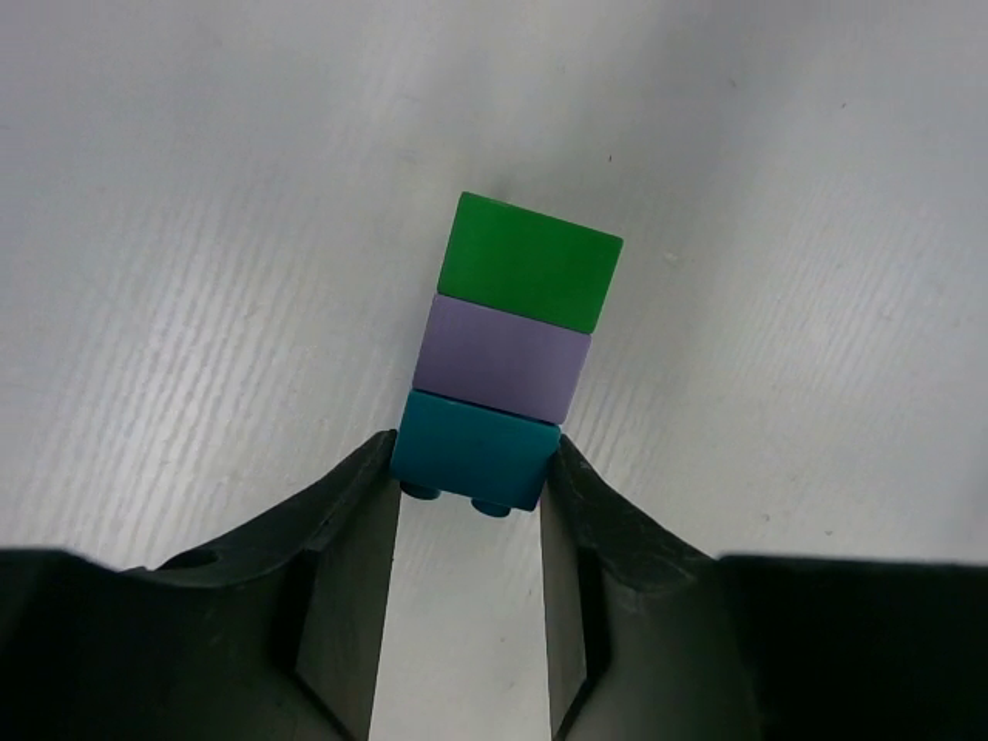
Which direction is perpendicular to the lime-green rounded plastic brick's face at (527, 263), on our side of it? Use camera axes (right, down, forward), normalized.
(0.05, 0.19, -0.98)
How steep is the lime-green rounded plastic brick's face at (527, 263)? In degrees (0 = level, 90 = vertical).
7 deg
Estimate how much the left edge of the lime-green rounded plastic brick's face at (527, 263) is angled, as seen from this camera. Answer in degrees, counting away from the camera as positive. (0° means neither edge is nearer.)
-6
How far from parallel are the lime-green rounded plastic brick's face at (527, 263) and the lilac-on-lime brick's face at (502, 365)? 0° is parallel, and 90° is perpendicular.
1 deg
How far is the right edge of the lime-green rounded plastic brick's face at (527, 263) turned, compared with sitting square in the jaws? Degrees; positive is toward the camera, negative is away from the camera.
-2
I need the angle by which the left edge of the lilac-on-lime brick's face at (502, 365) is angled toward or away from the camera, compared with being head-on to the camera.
Toward the camera by 4 deg
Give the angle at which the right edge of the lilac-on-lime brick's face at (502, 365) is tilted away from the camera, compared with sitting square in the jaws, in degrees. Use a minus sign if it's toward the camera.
3
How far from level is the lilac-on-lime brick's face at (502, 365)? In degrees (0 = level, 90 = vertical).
7 deg
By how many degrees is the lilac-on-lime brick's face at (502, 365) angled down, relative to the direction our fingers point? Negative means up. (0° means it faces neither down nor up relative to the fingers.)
-38
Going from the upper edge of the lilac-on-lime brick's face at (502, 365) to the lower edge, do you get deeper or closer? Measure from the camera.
Deeper
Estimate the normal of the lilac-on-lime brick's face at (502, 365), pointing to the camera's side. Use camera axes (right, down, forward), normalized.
(0.06, 0.21, -0.98)
